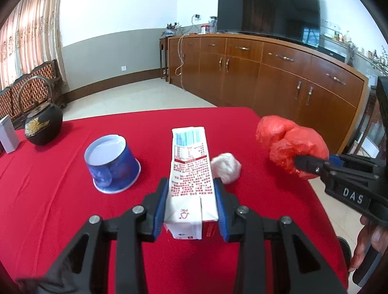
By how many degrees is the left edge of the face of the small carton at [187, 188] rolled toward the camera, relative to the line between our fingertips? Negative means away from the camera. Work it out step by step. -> Normal (right, down, forward): [-0.10, -0.78, -0.62]
Line between the fingertips: [1.00, 0.01, 0.05]
Result: -8
